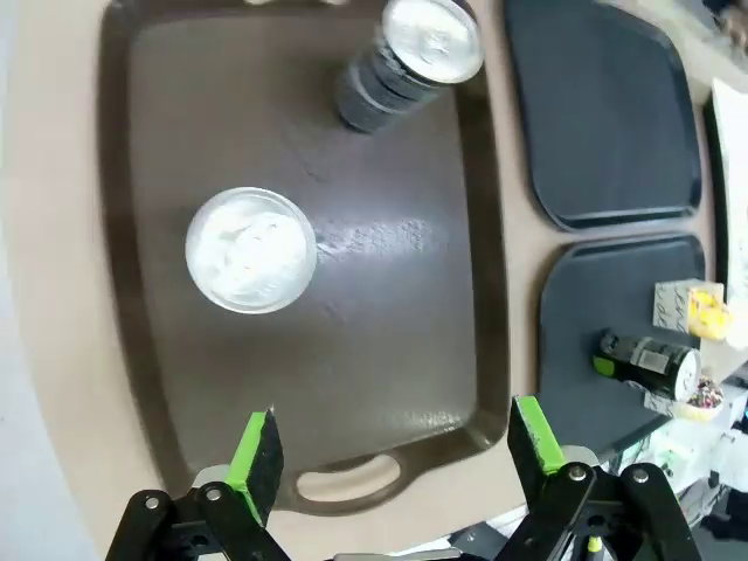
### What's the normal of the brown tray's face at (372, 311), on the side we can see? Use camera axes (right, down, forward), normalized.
(0.33, 0.11, -0.94)

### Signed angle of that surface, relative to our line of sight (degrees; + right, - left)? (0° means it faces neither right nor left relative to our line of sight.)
19

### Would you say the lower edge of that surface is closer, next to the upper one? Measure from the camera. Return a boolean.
false

